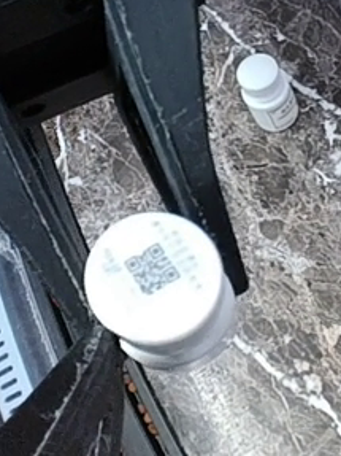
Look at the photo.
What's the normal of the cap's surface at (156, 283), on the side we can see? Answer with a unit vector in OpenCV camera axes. [-0.08, -0.33, -0.94]
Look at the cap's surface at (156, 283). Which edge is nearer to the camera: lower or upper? The lower edge
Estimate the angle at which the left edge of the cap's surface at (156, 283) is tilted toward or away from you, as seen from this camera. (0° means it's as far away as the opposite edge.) 6 degrees away from me
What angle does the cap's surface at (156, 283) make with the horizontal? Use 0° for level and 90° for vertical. 18 degrees
